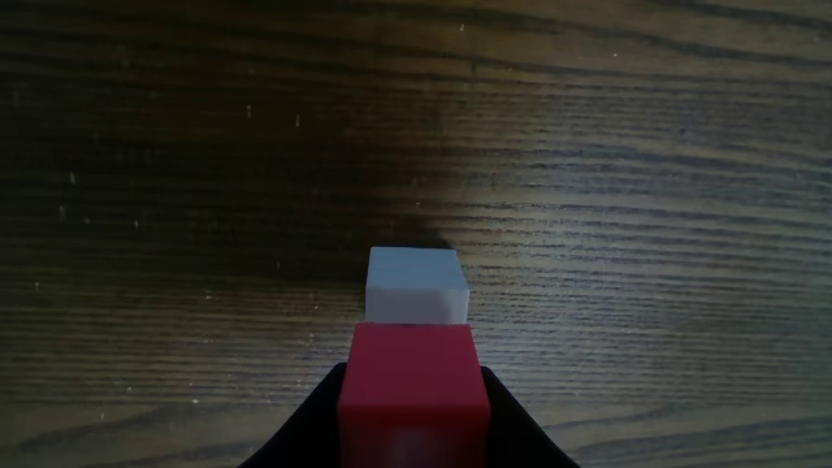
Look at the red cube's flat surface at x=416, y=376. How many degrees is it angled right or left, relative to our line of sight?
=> 4 deg right.
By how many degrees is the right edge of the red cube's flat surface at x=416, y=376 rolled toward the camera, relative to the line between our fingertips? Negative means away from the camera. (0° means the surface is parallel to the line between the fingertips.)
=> -3
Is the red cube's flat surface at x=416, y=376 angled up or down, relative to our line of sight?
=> Up.
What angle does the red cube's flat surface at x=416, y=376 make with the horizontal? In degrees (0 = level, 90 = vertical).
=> 86 deg.
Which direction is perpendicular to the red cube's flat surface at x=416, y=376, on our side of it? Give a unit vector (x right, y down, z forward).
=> [0.05, -0.92, -0.38]
